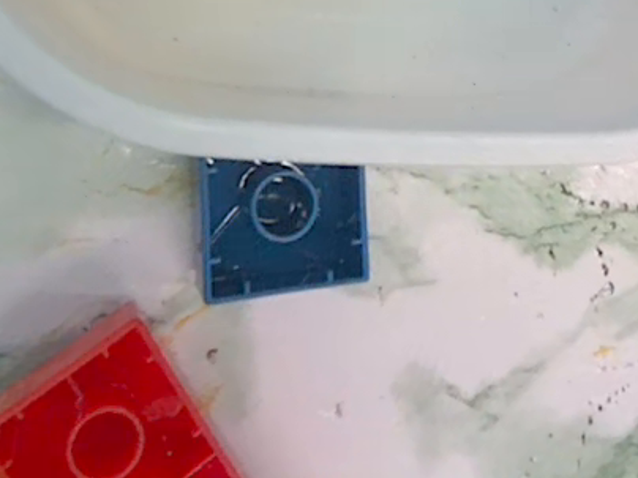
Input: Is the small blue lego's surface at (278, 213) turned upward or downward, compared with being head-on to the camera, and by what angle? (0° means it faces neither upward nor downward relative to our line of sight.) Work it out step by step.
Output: Normal (right, down, forward): x=0.16, y=0.09, z=-0.98
Result: 4 degrees downward
